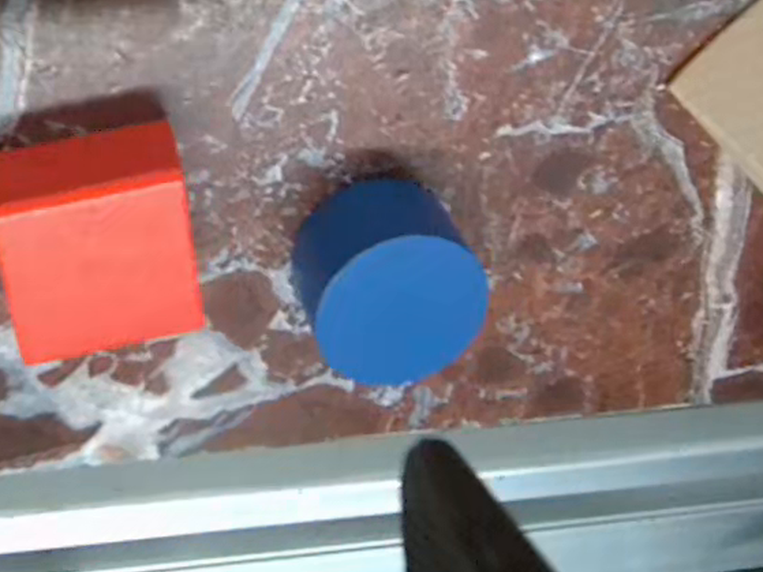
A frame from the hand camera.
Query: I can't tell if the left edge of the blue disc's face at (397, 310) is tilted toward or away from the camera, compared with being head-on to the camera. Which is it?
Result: toward the camera
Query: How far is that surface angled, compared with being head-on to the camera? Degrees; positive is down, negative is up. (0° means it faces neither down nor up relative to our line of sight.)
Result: 42
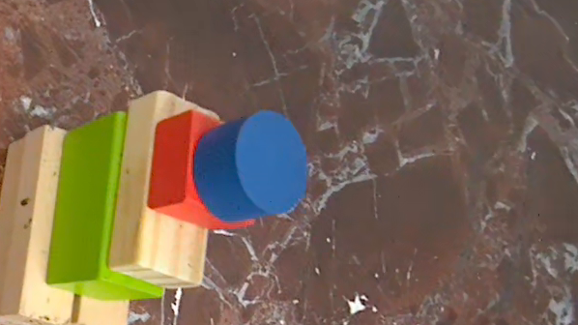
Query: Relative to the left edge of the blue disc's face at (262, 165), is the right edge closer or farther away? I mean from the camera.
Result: farther away
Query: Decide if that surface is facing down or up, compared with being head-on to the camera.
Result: up
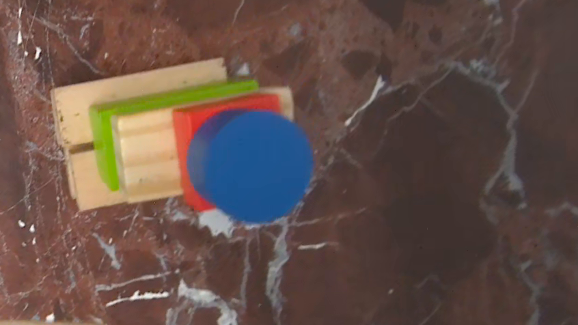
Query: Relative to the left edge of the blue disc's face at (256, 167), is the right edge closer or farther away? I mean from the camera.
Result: farther away
